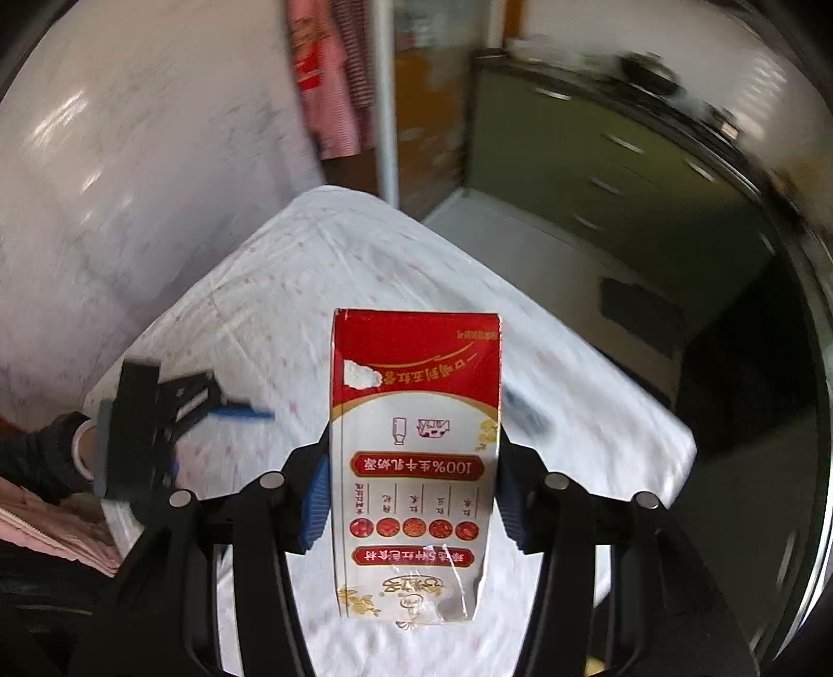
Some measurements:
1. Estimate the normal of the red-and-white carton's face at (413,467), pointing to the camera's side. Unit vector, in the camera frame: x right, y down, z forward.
x=0.02, y=-0.16, z=-0.99
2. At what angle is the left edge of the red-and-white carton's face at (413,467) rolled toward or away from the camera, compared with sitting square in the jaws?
0°
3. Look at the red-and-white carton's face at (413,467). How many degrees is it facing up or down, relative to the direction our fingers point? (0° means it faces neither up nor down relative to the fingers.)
24° up
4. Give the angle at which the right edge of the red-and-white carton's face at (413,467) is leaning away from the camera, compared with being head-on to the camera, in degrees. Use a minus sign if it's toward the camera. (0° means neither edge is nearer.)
0
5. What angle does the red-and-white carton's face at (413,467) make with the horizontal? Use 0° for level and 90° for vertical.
20°
